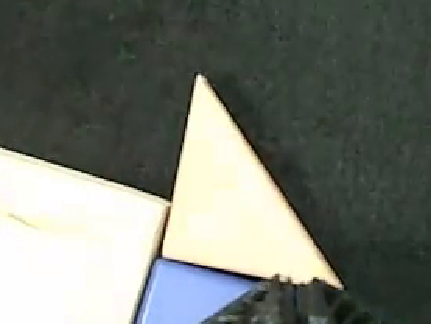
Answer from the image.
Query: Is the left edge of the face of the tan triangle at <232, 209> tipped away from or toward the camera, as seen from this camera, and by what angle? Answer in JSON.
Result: {"direction": "away", "degrees": 9}
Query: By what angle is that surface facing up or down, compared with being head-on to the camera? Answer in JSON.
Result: {"direction": "down", "degrees": 4}
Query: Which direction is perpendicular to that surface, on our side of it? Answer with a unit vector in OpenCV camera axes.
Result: (-0.17, 0.00, -0.99)
